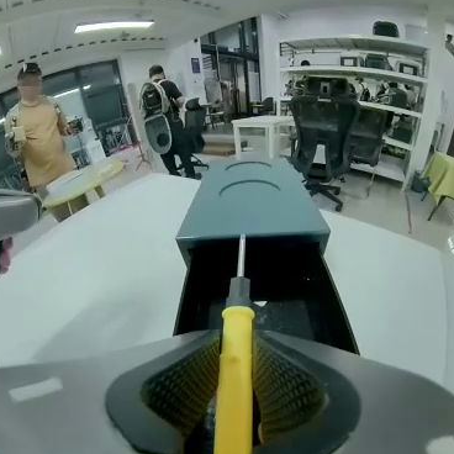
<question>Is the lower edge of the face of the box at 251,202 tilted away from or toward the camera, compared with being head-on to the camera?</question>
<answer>toward</answer>
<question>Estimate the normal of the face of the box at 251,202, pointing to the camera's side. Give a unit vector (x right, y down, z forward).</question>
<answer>x=-0.12, y=-0.80, z=-0.59</answer>
